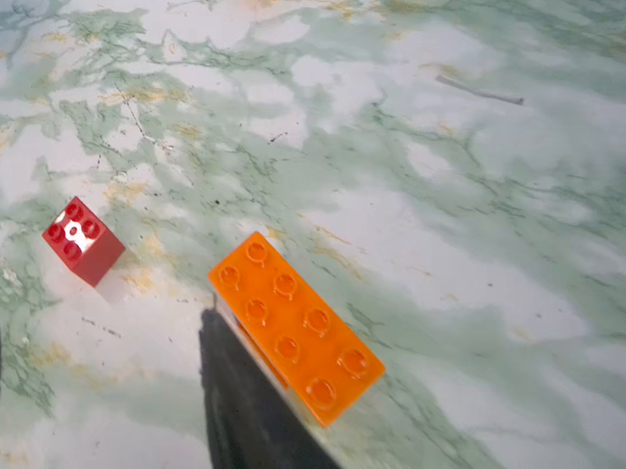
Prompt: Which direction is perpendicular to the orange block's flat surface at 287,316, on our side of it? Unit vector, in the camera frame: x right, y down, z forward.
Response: (0.14, -0.33, -0.93)

